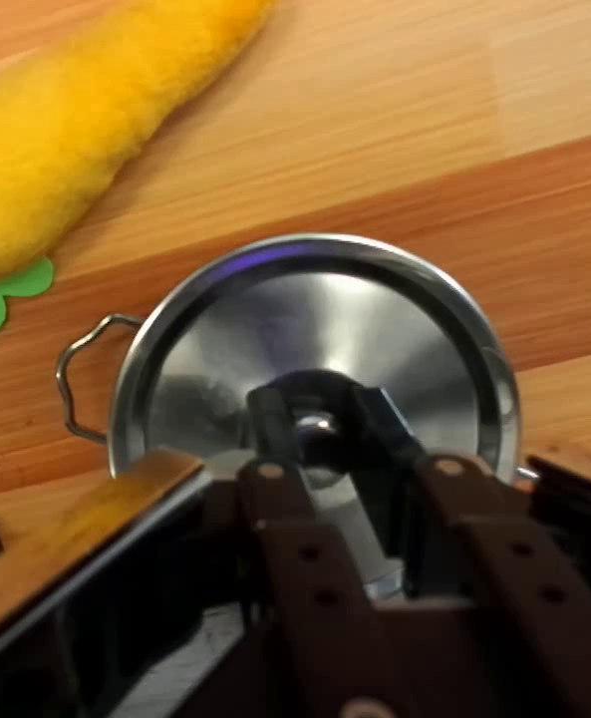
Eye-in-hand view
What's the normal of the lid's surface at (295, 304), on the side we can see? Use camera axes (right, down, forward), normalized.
x=0.11, y=0.22, z=-0.97
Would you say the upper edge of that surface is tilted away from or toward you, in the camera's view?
Toward.
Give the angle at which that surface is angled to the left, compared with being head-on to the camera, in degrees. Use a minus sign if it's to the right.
-7
